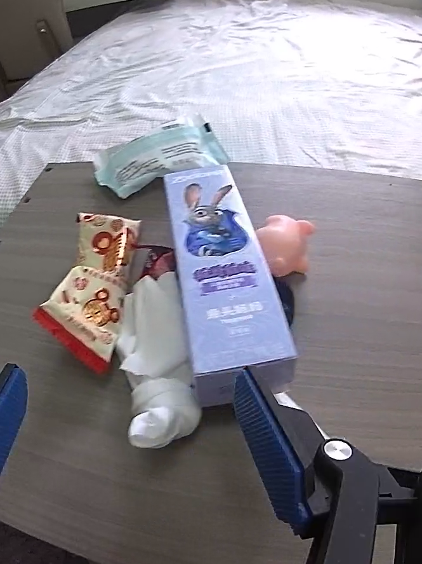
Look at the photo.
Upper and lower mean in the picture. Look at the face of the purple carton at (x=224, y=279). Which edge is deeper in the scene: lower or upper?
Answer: the upper edge
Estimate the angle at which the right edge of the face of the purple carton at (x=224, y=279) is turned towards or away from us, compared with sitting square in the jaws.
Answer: towards us by 12°
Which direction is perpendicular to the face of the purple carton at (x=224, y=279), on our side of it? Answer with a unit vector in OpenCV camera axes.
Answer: x=-0.06, y=-0.67, z=-0.74
